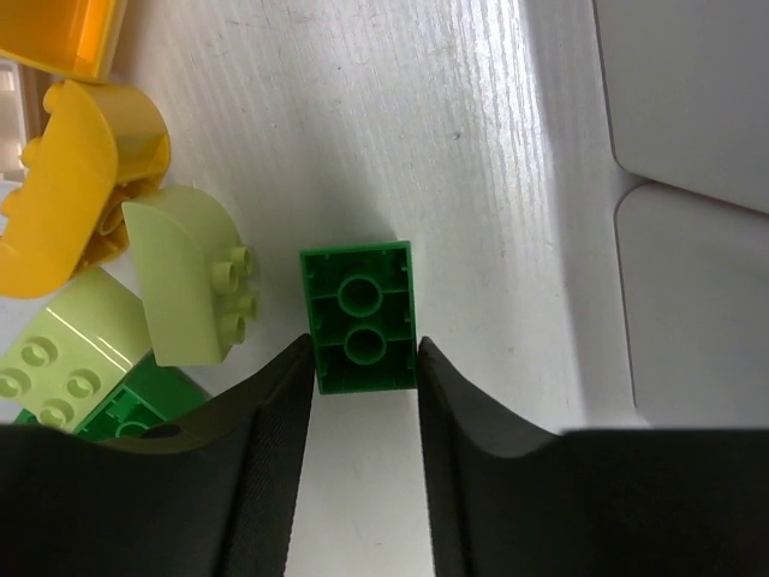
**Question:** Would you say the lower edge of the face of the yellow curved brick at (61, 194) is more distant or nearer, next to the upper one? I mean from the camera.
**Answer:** more distant

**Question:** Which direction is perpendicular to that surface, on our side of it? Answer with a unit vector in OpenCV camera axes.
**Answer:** [-0.01, 0.32, -0.95]

